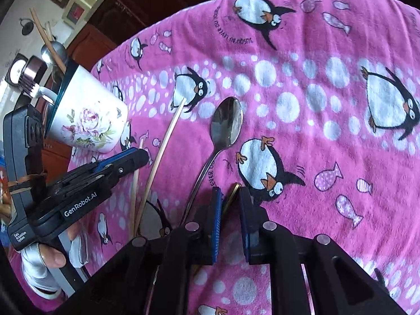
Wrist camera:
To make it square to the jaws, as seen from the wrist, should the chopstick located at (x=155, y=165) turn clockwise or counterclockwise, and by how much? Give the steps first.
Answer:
Ends: upper (x=184, y=98); lower (x=134, y=234)
Axis, lower to upper (right, down, forward): [0.36, -0.93, 0.06]
Fingers: [0.09, -0.30, 0.95]
Result: Turn it 22° CCW
